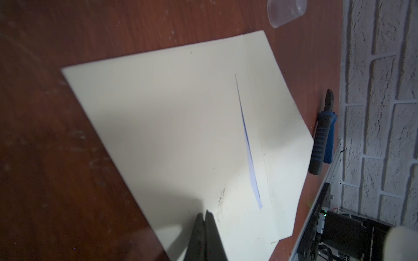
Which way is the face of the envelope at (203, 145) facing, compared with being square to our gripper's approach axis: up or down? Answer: up
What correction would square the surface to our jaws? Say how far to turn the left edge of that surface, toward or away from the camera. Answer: turn it 39° away from the camera
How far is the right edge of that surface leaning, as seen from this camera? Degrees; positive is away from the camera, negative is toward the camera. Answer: 40
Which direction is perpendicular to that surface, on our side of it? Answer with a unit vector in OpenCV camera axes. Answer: x=0.66, y=0.05, z=-0.75
